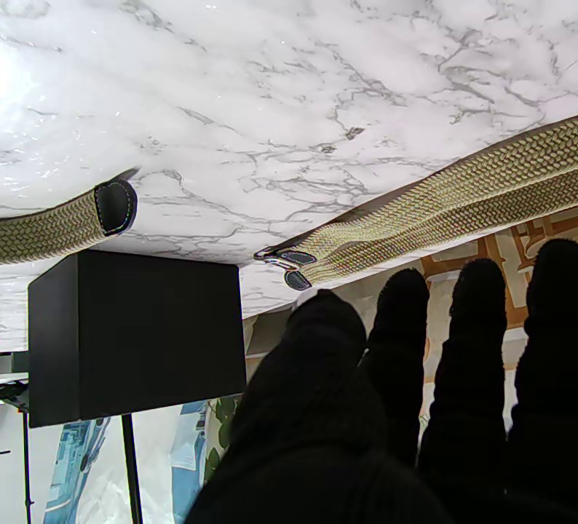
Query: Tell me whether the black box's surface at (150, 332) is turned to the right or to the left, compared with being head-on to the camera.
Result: Right
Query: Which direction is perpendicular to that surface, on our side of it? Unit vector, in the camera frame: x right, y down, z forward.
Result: [0.63, -0.23, -0.74]
